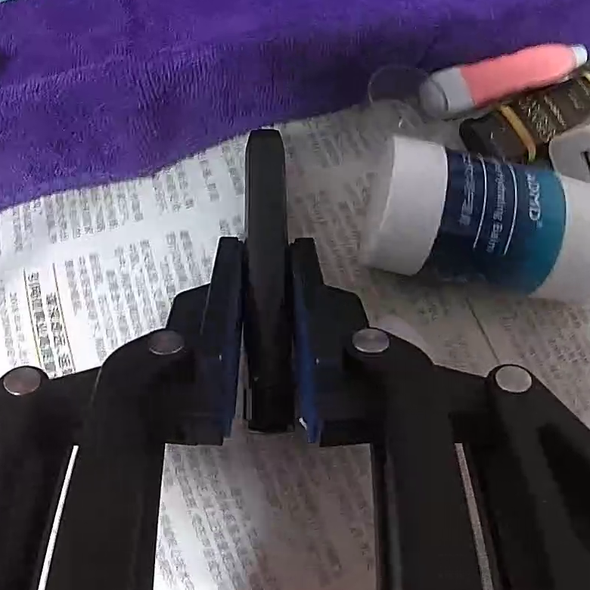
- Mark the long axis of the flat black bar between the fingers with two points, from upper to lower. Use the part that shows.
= x=261, y=129 and x=271, y=432
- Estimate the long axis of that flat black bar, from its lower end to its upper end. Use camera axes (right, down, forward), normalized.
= x=-0.05, y=-0.99, z=0.15
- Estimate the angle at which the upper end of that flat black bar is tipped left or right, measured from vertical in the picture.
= 2 degrees left.
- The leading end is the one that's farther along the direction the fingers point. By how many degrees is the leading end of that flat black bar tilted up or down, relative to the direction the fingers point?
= 46 degrees up.
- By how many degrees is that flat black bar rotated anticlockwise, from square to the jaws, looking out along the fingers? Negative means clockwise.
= 2
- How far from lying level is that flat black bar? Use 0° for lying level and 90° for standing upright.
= 3 degrees.
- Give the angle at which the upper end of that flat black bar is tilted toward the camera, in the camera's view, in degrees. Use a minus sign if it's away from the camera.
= -12
